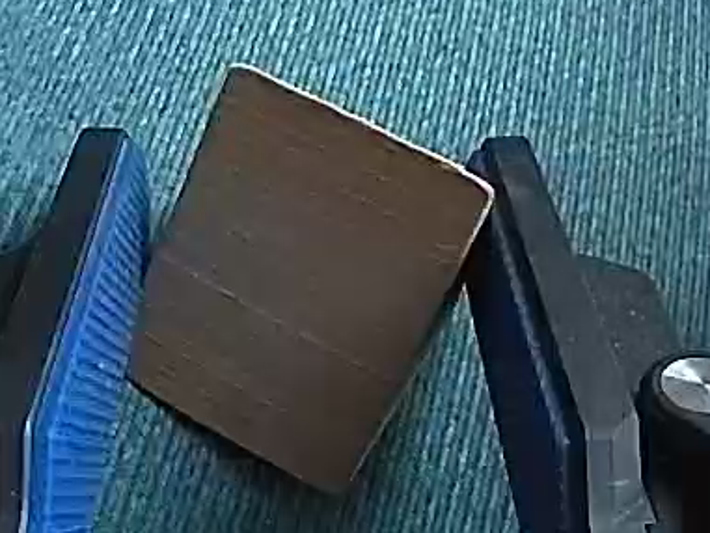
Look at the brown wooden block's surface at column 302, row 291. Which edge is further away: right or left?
Left.
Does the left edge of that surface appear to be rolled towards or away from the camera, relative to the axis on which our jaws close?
Away.
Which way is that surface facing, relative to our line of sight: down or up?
Down.
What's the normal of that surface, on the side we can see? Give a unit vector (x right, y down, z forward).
x=-0.24, y=0.30, z=-0.92
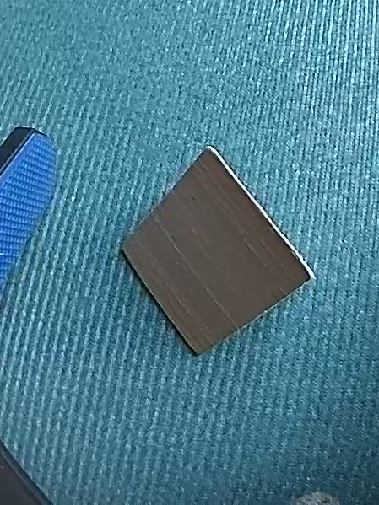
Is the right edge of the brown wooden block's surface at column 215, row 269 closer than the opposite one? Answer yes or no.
Yes.
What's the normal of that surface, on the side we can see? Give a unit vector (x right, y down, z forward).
x=-0.62, y=0.20, z=-0.76
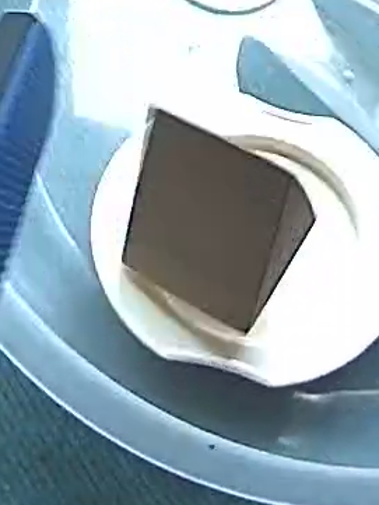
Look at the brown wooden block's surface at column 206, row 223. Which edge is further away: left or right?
Left.
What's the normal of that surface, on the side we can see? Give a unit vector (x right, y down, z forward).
x=-0.51, y=0.65, z=-0.56
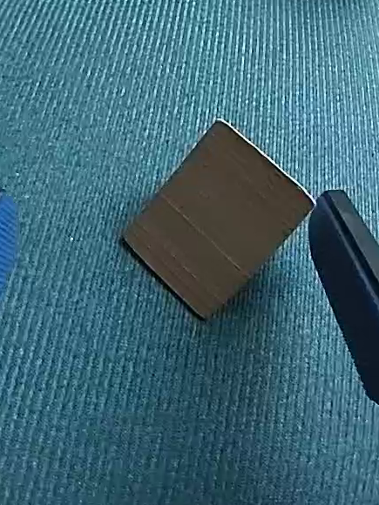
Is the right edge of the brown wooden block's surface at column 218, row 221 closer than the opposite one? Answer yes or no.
Yes.
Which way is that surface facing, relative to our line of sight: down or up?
Down.
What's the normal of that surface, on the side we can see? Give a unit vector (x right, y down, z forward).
x=-0.37, y=0.25, z=-0.89
